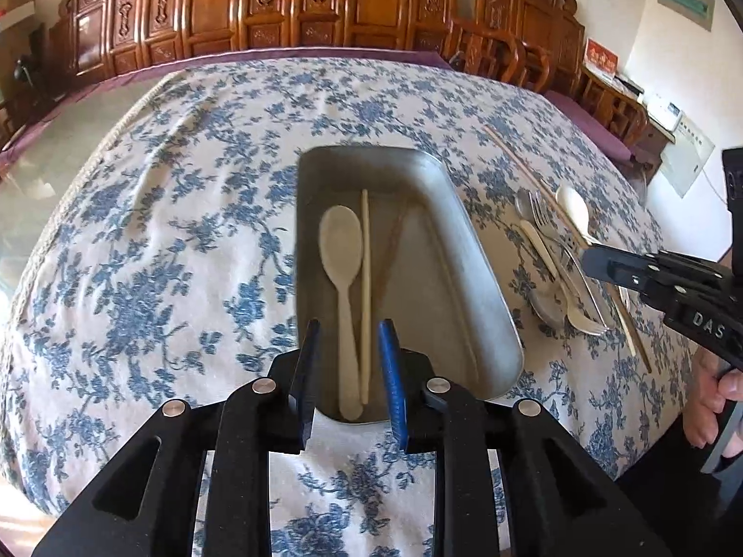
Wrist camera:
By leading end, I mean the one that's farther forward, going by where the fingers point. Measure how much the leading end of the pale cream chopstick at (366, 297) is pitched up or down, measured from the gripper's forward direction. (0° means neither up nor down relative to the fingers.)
38° up.

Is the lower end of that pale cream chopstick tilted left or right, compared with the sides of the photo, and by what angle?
0°.

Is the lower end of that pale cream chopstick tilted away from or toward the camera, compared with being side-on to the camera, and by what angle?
32° toward the camera.

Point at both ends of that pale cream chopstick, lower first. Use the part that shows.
(365, 405) and (366, 189)

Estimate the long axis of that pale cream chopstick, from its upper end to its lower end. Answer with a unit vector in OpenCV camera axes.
(0.01, 0.85, -0.52)

